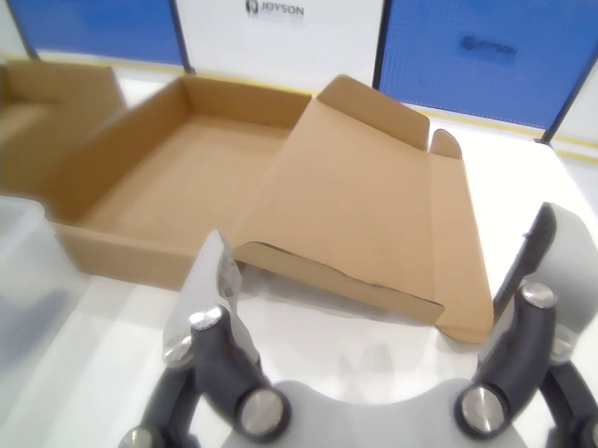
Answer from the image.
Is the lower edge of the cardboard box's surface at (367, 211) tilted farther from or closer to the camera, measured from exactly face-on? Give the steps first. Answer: Normal (right, down, forward): [0.21, -0.60, -0.77]
Result: Closer.
